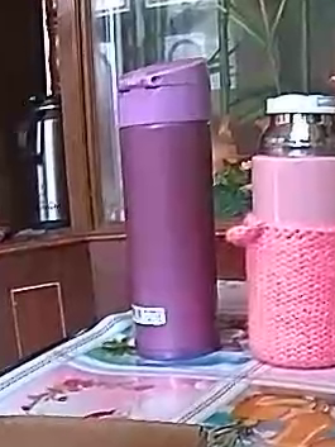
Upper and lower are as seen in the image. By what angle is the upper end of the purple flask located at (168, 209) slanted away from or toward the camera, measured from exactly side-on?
toward the camera by 4°
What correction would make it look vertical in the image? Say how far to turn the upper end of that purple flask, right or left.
turn it right by 3°
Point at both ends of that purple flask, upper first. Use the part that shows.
(160, 62) and (177, 357)
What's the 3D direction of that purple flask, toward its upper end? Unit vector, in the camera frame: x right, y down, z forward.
(-0.07, -0.99, -0.09)
